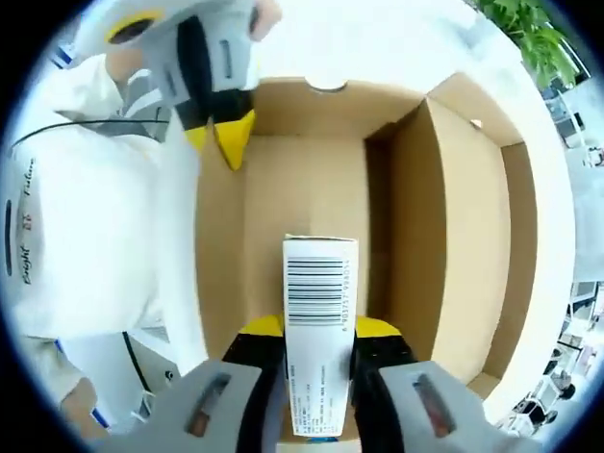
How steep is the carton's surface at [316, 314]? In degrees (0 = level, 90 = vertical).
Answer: 1°
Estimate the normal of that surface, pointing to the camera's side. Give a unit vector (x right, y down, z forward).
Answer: [-0.04, -0.05, -1.00]
